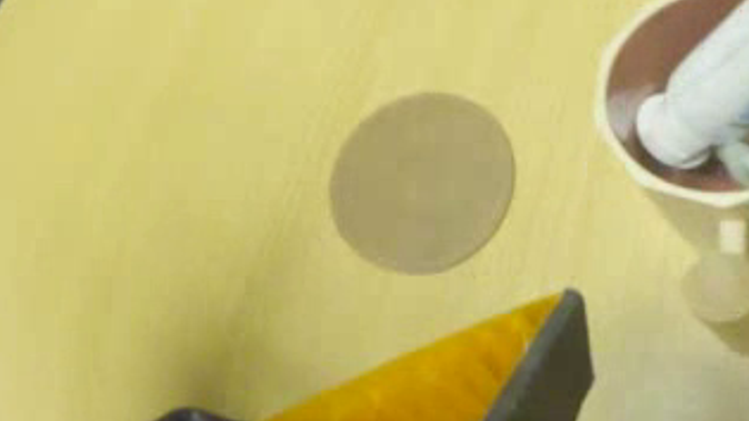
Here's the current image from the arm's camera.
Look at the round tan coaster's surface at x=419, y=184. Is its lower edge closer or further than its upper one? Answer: closer
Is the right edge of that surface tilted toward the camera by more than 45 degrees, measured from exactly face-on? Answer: nope
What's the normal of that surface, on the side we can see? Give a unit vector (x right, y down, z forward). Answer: (-0.52, -0.33, -0.79)
